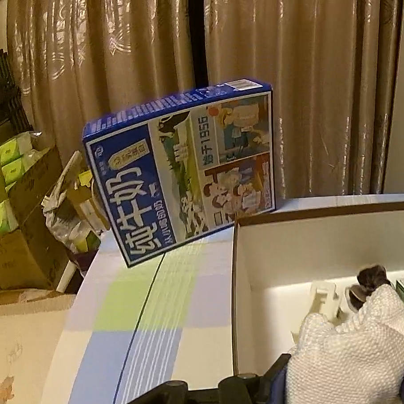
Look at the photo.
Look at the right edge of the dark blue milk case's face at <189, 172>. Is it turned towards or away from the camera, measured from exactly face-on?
Away.
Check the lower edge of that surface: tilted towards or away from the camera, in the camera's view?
Away.
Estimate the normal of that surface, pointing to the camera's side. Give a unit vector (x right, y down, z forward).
(0.29, 0.43, -0.86)
